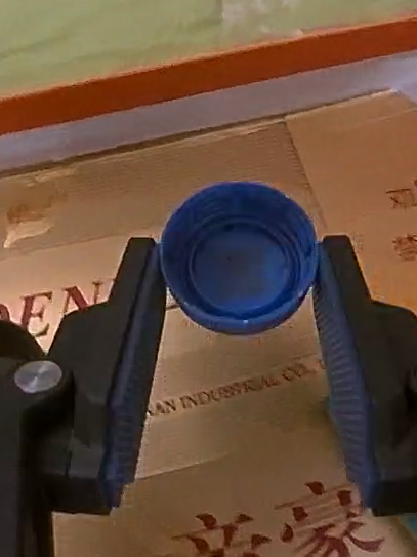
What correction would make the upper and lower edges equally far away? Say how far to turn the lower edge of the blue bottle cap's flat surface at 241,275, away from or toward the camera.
Turn it 6° away from the camera
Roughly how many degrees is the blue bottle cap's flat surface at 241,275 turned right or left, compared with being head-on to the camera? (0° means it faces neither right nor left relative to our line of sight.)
5° right
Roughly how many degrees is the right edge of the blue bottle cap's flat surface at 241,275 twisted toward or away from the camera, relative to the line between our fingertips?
4° away
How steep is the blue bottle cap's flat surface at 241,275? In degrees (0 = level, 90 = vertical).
13°
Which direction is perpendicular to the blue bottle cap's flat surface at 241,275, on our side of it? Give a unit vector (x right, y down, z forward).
x=0.03, y=-0.10, z=-0.99
